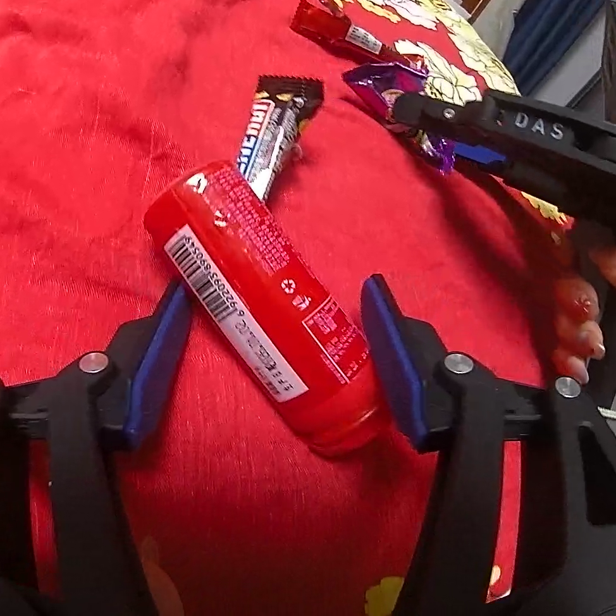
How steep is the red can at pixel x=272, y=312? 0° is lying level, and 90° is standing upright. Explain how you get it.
Ends: upper x=186, y=175; lower x=363, y=444
Axis, lower to upper (right, down, forward): (-0.54, -0.83, -0.13)
Up: (0.44, -0.33, -0.84)
Result: 8 degrees.
